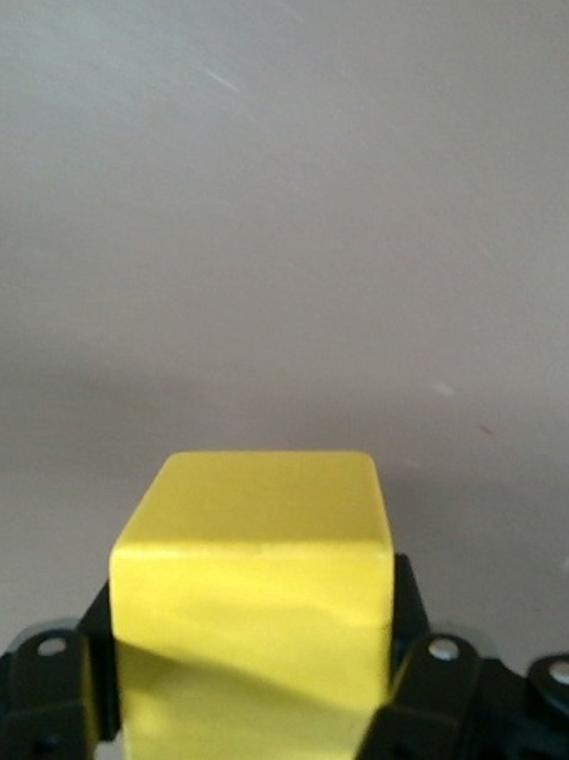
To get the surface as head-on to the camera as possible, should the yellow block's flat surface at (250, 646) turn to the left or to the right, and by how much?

turn it 4° right

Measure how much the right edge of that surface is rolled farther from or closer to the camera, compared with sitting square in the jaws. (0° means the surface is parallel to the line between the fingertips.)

1° farther

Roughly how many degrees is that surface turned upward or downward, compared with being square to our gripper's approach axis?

1° down

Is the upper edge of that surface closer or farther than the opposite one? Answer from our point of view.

closer

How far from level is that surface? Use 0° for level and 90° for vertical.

4°

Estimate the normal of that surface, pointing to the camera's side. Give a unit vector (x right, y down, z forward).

[-0.02, 0.19, -0.98]

